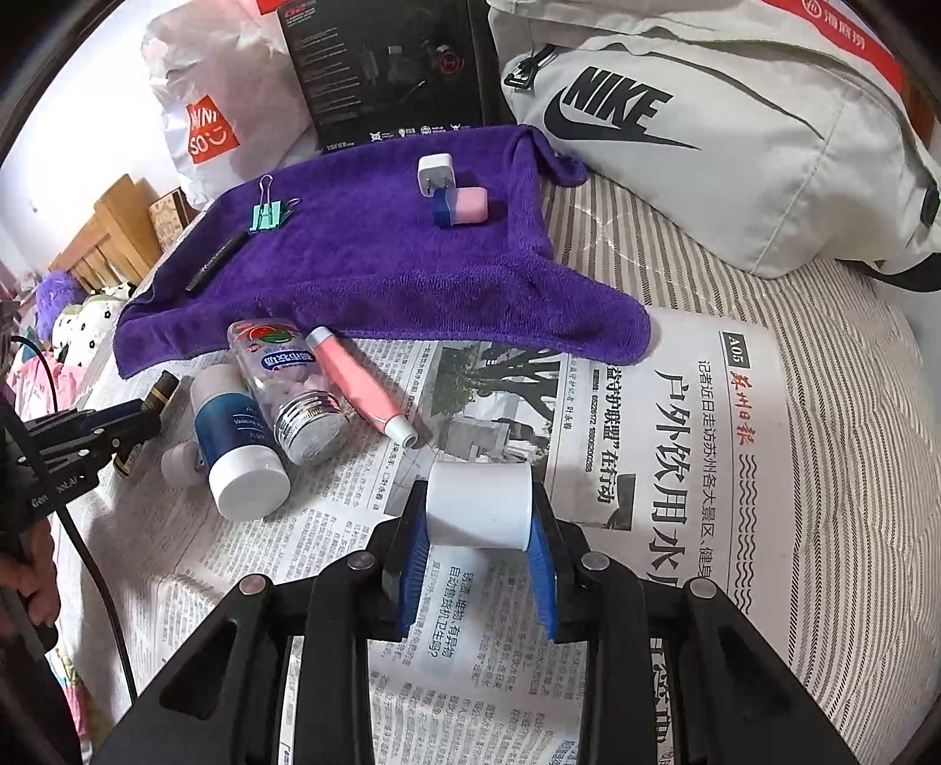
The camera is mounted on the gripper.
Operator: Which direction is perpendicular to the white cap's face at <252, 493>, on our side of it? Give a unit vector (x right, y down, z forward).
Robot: x=0.64, y=0.54, z=-0.54
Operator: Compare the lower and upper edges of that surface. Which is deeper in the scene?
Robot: the lower edge
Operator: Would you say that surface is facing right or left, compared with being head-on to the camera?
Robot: right
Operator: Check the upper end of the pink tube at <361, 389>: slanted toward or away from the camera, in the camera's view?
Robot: away
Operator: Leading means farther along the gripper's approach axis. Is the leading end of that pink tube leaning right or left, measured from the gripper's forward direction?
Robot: left
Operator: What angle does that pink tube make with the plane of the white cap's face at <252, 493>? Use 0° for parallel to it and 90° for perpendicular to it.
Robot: 84 degrees
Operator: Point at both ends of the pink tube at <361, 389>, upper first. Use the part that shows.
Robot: <311, 332> and <412, 445>
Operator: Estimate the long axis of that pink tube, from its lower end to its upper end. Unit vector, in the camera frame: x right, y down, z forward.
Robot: x=-0.69, y=-0.58, z=0.44
